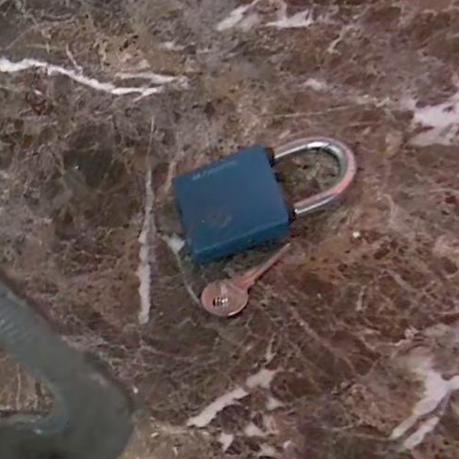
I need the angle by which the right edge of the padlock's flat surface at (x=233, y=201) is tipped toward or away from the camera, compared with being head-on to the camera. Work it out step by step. Normal (right, down, forward): x=-0.04, y=-0.56, z=-0.83
Result: 3 degrees toward.
